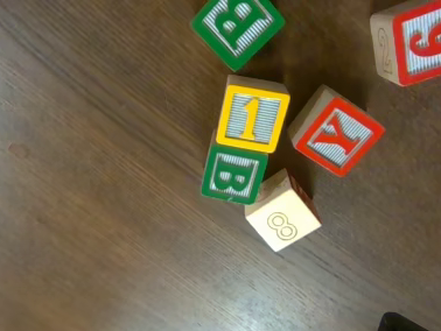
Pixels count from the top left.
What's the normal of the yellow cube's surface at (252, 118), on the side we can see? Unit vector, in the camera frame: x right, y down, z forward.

[-0.03, 0.36, -0.93]

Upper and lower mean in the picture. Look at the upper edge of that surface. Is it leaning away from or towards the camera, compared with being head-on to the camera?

Towards.

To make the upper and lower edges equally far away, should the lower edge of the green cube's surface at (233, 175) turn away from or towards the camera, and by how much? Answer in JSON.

{"turn": "towards", "degrees": 22}

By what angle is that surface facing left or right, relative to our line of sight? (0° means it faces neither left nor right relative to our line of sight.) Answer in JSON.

{"direction": "left", "degrees": 1}

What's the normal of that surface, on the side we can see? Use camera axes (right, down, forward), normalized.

[-0.04, 0.35, -0.94]

